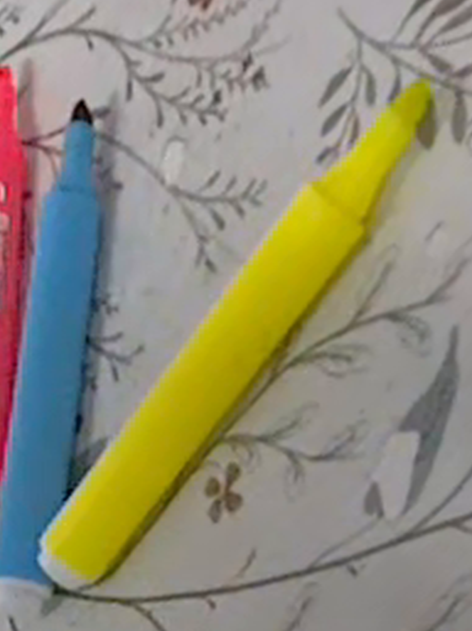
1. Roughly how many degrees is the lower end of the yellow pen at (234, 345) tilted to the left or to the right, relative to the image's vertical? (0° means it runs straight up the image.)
37° left.
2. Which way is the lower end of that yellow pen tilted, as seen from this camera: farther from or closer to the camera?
Farther.
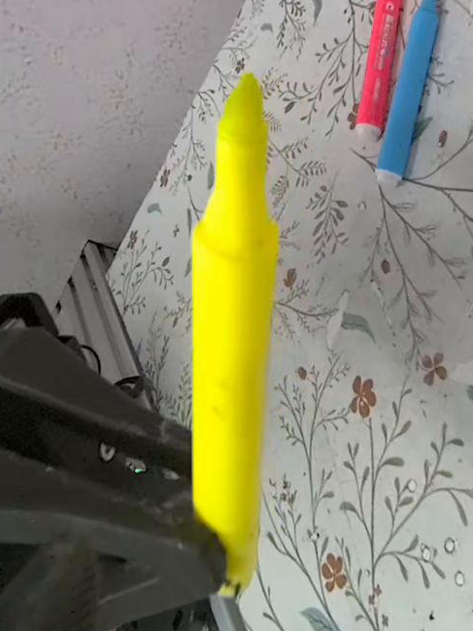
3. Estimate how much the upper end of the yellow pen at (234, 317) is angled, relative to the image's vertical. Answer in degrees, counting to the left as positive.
-3
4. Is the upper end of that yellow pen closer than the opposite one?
Yes.
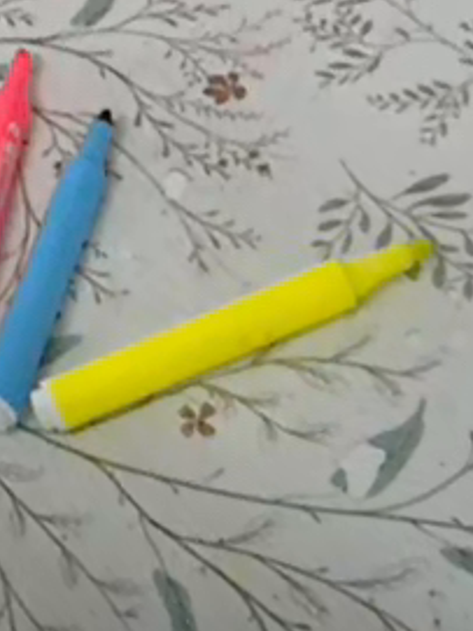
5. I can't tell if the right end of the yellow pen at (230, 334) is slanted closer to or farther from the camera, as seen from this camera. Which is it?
Farther.
